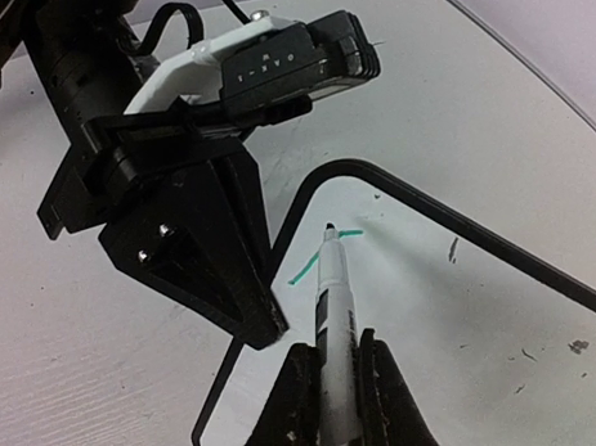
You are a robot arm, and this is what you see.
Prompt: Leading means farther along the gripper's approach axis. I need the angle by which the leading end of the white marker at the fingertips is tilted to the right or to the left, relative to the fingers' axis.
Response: 1° to the left.

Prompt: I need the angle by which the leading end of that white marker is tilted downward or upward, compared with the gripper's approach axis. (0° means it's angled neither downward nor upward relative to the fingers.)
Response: 8° downward.

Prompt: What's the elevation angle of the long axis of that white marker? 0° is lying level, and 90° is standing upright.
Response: 28°.

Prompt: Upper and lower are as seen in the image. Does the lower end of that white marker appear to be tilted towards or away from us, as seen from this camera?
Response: Towards us.

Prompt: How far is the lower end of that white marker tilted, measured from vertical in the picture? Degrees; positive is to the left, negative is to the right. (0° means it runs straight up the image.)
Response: -2

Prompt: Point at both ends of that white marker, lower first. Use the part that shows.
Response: [341, 445] and [333, 224]

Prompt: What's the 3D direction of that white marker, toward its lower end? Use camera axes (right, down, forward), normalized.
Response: (-0.06, 0.50, -0.87)

